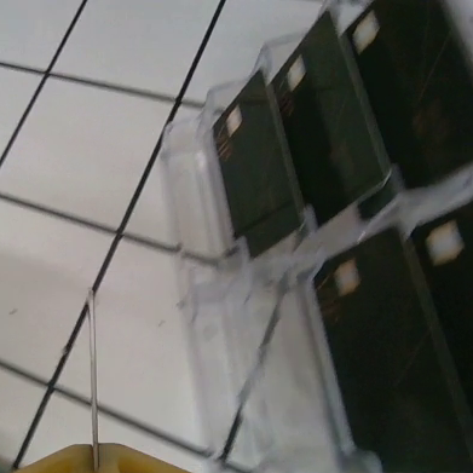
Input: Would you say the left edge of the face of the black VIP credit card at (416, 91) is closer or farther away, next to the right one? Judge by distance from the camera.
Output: farther away
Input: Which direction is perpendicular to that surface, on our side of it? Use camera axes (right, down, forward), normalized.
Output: x=-0.81, y=-0.05, z=-0.58
